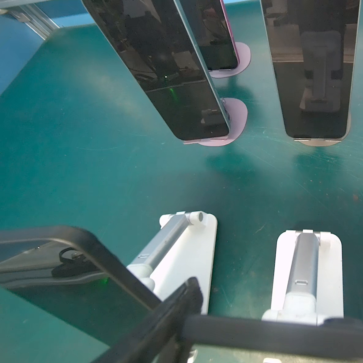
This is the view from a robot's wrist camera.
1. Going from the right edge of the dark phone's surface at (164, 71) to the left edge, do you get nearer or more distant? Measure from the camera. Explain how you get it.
Normal (right, down, forward): (-0.25, 0.81, -0.53)
Result: more distant
